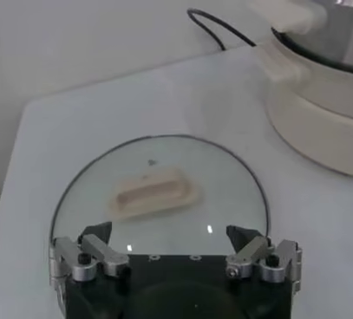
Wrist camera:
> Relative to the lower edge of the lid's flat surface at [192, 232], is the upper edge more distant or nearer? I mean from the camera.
More distant
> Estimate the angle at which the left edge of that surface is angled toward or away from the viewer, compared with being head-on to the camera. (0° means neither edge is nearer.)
Away by 4 degrees
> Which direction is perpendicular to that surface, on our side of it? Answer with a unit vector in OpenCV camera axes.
(-0.12, -0.67, -0.73)
